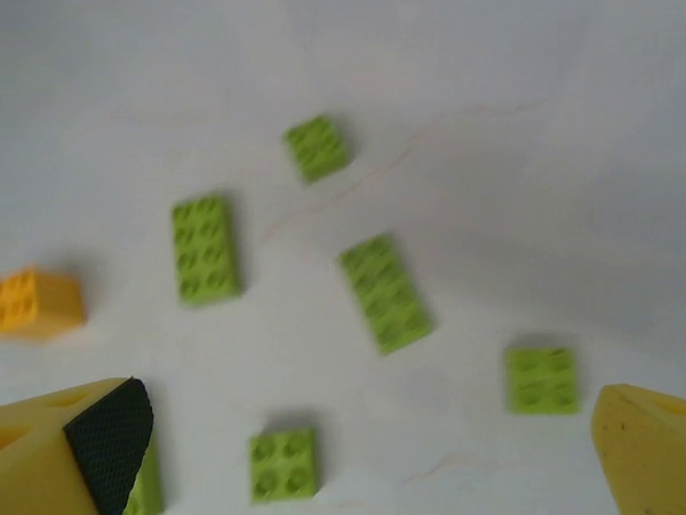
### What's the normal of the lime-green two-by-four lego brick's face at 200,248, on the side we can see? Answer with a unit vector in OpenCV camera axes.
(-0.17, -0.32, -0.93)

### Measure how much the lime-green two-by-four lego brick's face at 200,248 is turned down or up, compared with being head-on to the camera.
Up by 22 deg

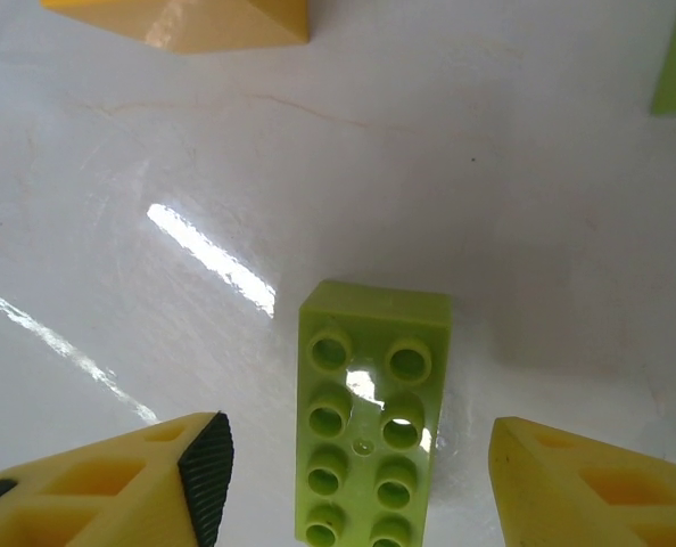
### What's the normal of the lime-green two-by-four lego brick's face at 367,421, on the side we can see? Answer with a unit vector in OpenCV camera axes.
(-0.19, 0.29, -0.94)

